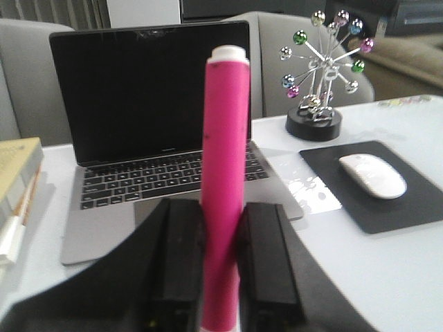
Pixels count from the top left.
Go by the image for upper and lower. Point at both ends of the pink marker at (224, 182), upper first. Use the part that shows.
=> (229, 45) and (219, 331)
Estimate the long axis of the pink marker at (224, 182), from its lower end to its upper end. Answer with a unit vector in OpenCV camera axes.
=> [0.03, -0.99, -0.16]
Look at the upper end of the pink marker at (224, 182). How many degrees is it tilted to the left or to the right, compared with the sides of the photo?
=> right by 2°
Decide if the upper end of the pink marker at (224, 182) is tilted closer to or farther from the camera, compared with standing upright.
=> farther
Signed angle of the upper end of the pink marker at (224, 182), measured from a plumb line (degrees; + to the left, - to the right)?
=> 0
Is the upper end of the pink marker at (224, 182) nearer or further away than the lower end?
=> nearer
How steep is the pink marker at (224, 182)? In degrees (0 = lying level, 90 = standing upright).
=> 65°
